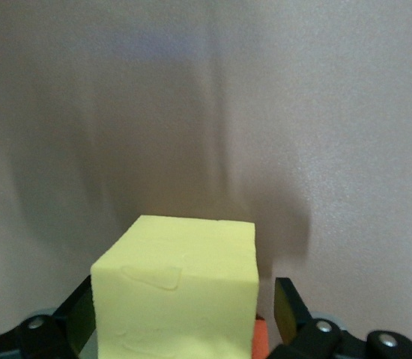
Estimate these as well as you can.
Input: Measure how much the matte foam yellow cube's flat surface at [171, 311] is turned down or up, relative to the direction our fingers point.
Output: down by 7 deg
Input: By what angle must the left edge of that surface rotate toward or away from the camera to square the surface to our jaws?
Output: turn it toward the camera by 6 deg
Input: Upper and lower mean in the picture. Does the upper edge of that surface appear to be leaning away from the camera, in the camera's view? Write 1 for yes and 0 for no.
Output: 0
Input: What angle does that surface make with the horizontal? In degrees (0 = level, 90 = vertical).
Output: 1 deg
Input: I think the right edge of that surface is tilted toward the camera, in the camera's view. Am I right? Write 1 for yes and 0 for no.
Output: 1
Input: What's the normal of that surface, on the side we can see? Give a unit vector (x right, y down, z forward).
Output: x=-0.11, y=0.20, z=-0.97
